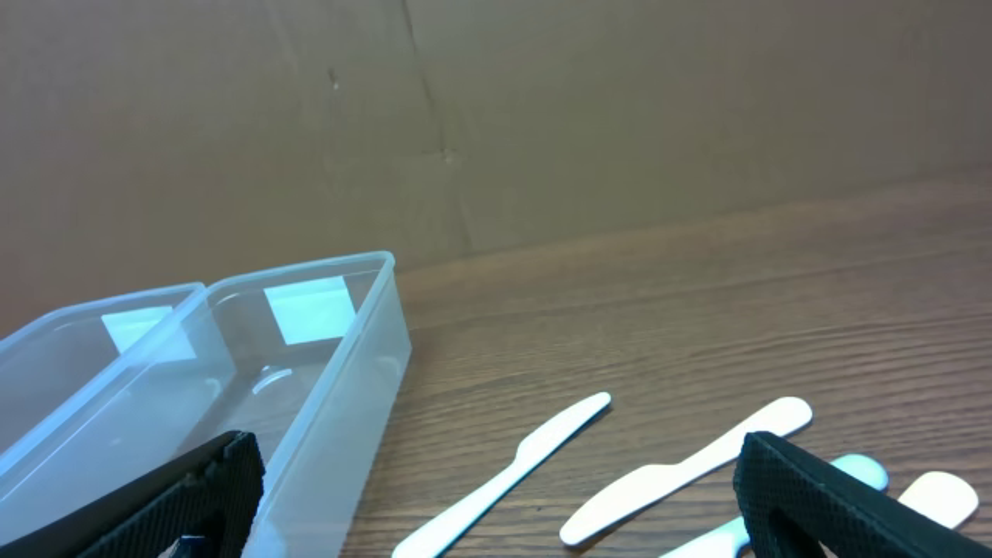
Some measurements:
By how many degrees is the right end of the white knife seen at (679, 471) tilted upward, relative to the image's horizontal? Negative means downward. 27
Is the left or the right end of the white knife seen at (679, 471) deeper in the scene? Right.
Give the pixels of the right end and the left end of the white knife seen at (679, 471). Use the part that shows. (807, 404) and (558, 533)
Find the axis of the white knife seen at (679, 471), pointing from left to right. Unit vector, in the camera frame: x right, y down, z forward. (0.91, -0.35, 0.22)
